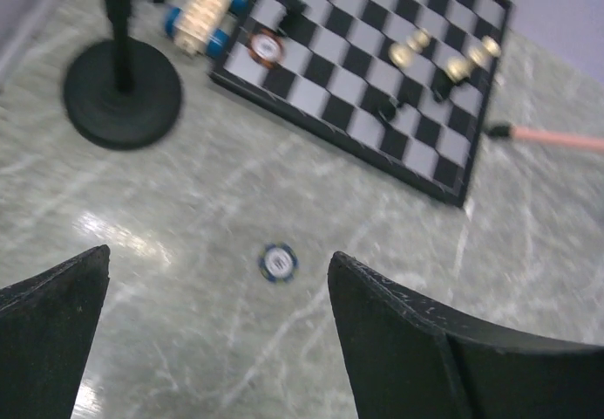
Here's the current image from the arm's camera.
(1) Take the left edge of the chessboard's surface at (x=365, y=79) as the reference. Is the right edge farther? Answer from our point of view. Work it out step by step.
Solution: Normal (right, down, forward): (0.40, -0.19, -0.90)
Result: Yes.
